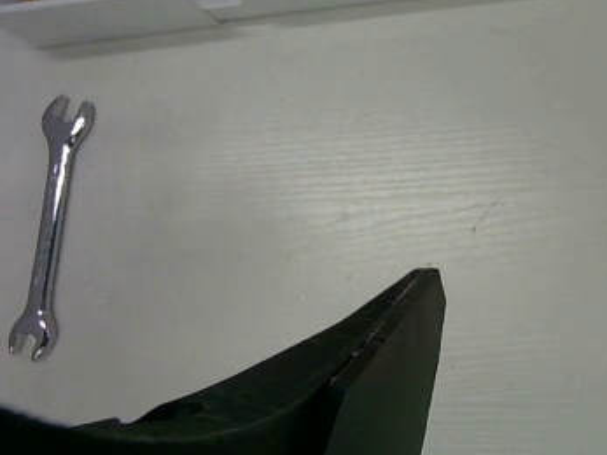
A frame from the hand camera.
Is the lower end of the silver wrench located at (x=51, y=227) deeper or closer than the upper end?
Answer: closer
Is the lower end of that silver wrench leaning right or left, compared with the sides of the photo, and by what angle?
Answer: left by 9 degrees
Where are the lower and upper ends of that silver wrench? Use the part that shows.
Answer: (x=31, y=361) and (x=71, y=97)
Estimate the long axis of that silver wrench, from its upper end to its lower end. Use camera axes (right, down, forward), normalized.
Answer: (-0.05, 0.98, -0.17)
